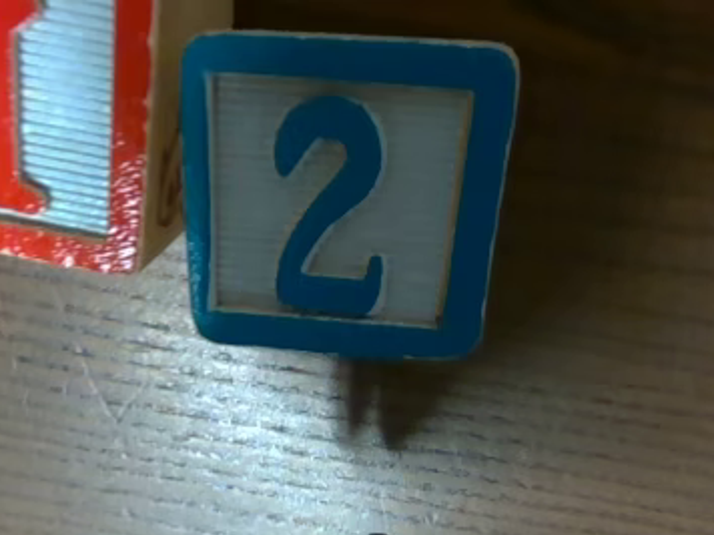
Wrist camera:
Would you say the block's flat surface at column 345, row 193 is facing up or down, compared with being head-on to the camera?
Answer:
Down.
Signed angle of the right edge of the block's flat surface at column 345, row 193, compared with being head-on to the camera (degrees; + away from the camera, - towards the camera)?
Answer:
-3
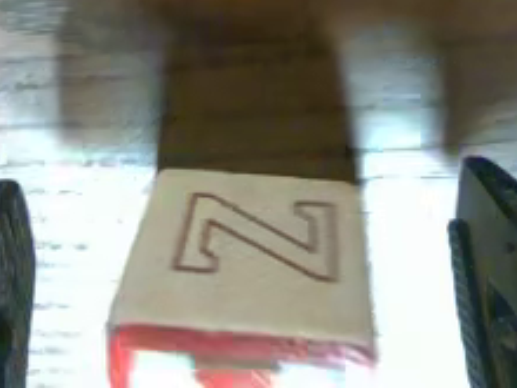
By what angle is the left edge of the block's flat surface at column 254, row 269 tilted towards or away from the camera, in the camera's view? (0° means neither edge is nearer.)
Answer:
0 degrees.
